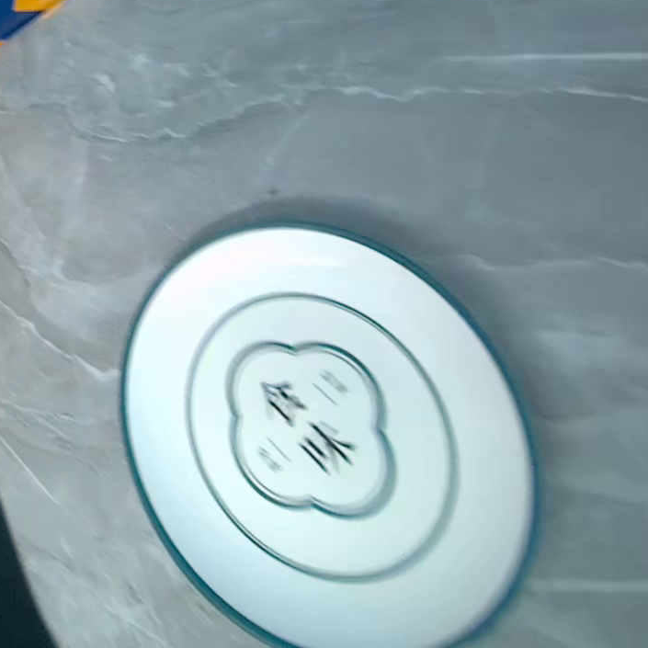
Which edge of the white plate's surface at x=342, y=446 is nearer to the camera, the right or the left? the right edge
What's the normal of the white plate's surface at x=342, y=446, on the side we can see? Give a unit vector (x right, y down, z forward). x=-0.33, y=-0.20, z=-0.92
